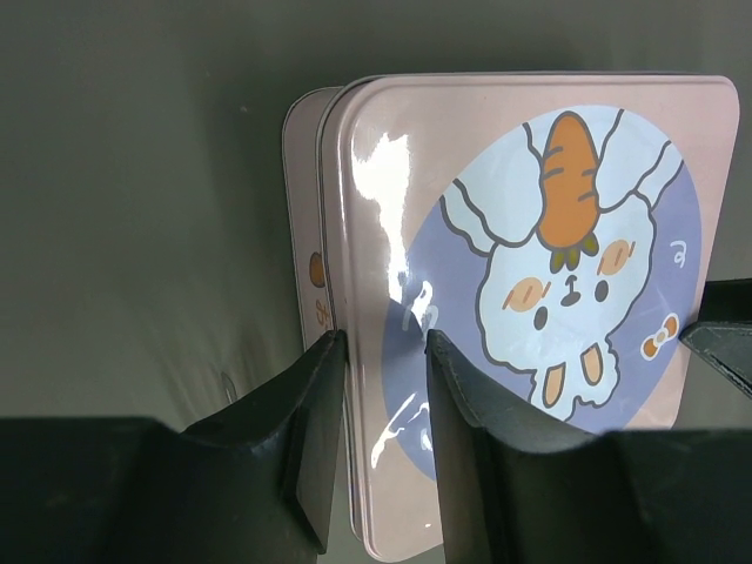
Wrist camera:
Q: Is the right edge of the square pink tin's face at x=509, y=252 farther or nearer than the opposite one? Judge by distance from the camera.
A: Farther
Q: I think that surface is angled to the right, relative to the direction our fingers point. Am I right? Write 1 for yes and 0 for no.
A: 1
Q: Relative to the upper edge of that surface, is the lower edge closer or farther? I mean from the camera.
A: Farther
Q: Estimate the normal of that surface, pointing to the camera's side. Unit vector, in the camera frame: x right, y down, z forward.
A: x=0.43, y=0.29, z=-0.86
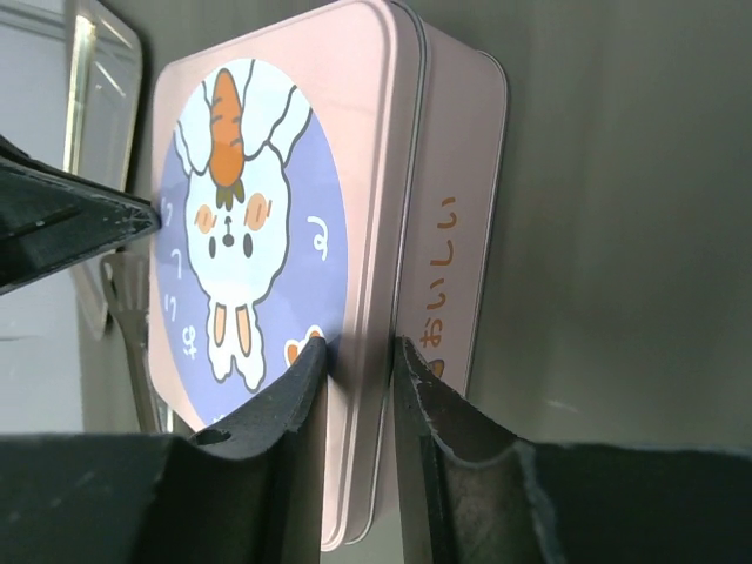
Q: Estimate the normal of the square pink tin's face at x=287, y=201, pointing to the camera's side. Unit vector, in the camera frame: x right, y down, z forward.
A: x=-0.71, y=0.04, z=-0.70
